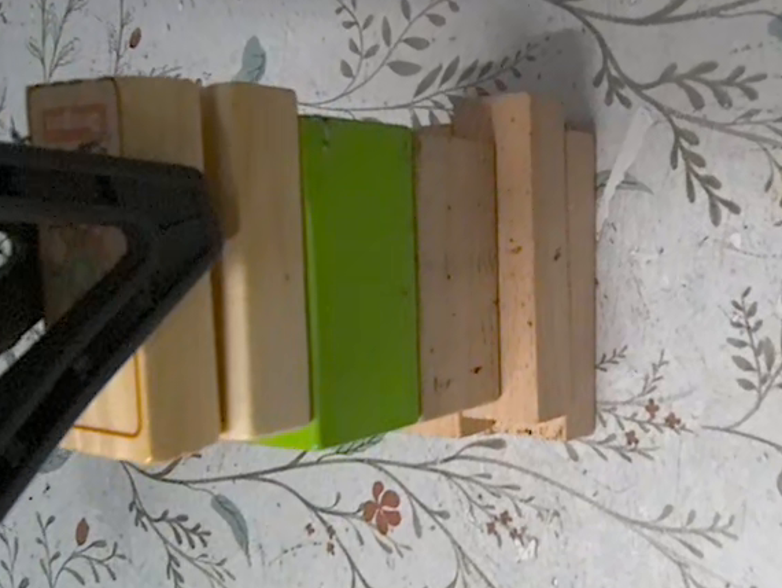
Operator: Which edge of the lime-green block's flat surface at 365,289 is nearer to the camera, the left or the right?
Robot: Left.
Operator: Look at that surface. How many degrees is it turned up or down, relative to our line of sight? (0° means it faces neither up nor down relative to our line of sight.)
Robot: 1 degree down.
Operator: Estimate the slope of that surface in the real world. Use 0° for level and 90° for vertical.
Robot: 90 degrees.
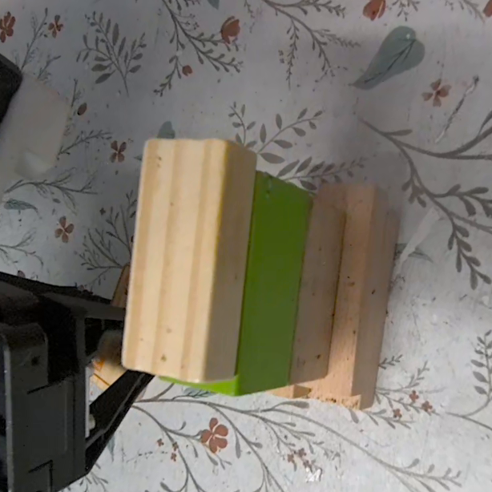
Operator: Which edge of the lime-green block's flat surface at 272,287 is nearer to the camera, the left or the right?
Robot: Left.
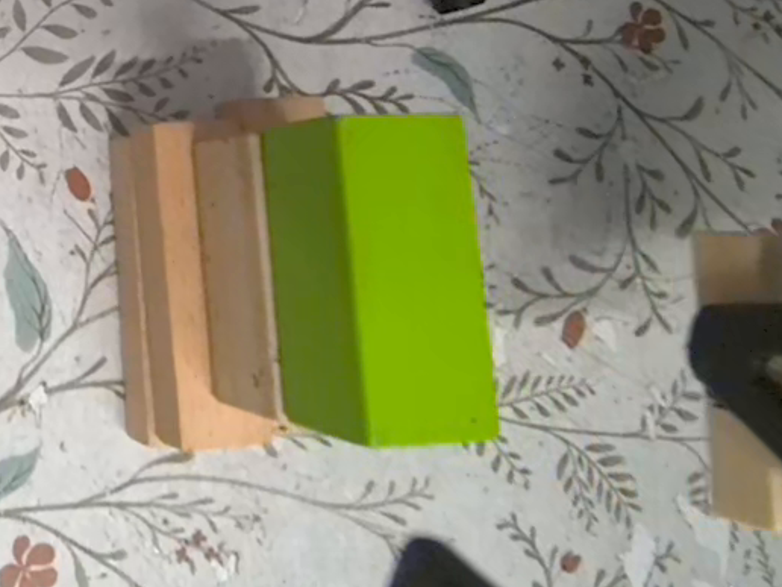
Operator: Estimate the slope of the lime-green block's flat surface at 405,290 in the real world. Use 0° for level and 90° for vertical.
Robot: 1 degree.
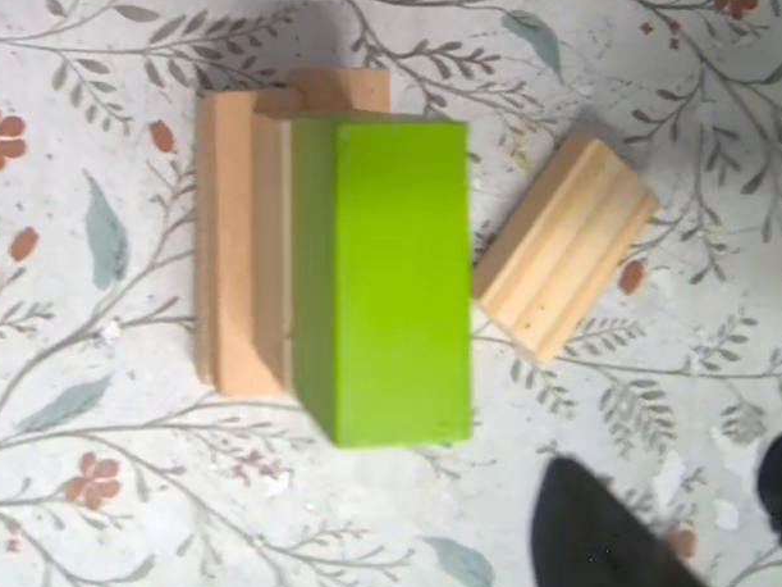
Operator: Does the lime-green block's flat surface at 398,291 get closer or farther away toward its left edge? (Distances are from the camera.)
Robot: Closer.
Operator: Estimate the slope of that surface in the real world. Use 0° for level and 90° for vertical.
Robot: 0 degrees.
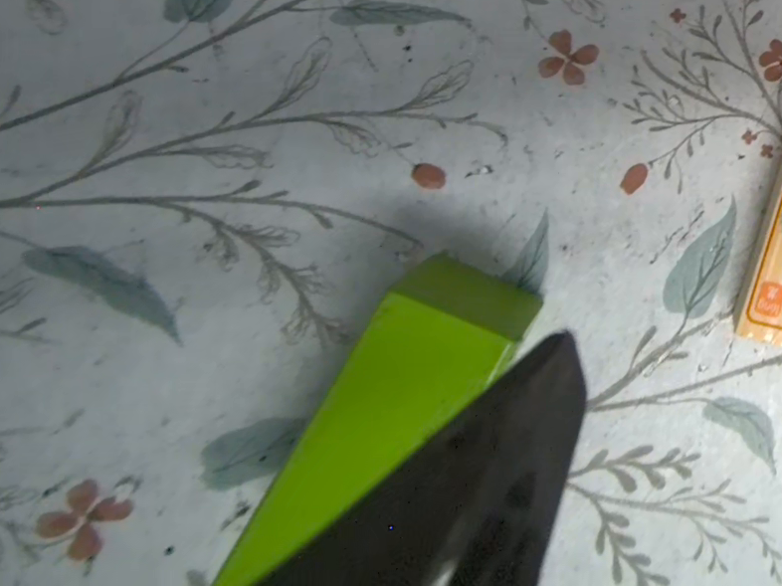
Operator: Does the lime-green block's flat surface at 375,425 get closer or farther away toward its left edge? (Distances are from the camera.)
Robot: Farther away.
